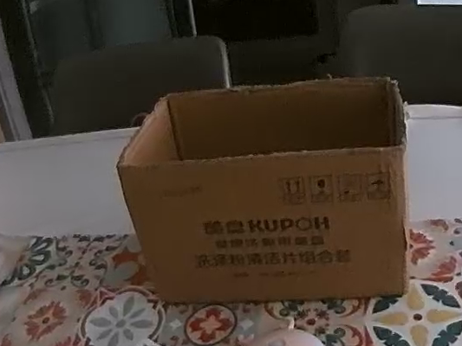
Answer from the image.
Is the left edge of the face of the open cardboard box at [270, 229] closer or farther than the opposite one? farther
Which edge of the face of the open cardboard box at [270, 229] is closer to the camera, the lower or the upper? the upper edge
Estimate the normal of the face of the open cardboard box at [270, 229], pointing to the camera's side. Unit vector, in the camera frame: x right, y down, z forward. x=-0.22, y=0.52, z=-0.82
